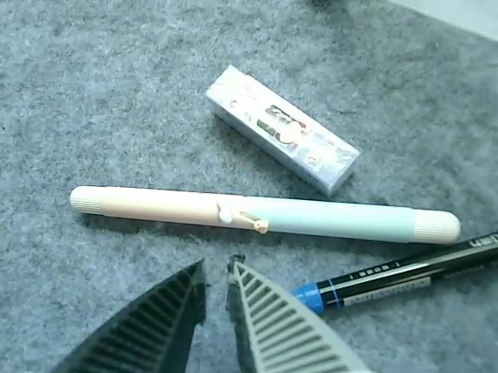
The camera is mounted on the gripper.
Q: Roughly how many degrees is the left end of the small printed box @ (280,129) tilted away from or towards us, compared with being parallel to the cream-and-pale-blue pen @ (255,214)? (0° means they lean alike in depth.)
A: 13° away.
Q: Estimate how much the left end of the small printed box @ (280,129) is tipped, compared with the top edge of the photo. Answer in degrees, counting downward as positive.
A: -36
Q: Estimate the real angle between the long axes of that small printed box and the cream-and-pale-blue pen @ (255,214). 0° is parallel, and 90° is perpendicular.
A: 34°.
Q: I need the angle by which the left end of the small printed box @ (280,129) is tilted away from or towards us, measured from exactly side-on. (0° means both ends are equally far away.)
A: 18° away.
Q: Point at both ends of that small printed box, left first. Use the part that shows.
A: (213,81) and (347,177)
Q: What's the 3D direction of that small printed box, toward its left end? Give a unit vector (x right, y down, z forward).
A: [-0.75, -0.60, 0.28]
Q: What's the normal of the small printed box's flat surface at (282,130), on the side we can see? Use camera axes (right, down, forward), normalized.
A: [-0.15, -0.24, -0.96]
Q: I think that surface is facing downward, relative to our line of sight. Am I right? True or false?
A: False.
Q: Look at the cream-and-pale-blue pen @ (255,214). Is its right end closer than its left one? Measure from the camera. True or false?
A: True.
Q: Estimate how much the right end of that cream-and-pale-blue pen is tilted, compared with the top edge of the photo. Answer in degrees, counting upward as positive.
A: -5
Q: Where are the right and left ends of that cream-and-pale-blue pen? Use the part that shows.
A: (459,231) and (70,197)
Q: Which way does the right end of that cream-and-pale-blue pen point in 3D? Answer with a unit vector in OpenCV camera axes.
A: [0.99, 0.07, -0.16]
